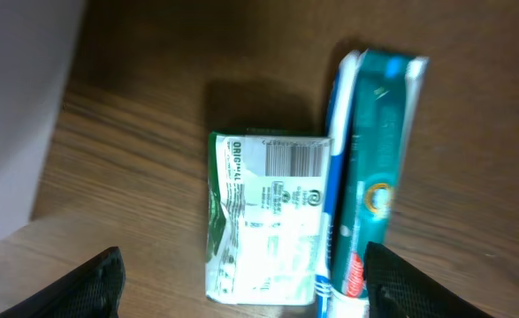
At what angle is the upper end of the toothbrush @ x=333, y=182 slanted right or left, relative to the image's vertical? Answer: right by 6 degrees
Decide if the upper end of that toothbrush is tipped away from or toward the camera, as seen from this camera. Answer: toward the camera
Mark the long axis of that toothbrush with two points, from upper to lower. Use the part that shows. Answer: x=346, y=51 and x=317, y=317
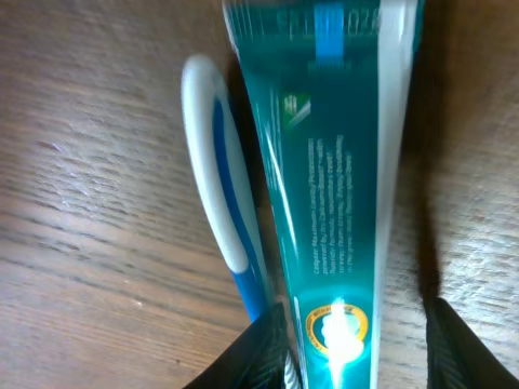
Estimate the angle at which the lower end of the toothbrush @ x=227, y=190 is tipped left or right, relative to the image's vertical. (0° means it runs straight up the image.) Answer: right by 14 degrees
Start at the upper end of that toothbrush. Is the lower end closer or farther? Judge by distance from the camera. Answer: farther
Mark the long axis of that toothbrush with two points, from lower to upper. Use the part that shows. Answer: x=259, y=318 and x=193, y=55
